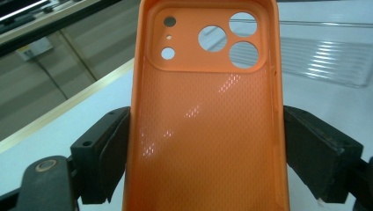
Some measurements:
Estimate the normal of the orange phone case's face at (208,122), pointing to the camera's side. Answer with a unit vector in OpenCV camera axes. (-0.03, -0.19, -0.98)
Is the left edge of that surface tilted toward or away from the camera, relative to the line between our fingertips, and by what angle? 2° away from the camera
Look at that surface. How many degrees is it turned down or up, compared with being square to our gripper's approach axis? 28° up
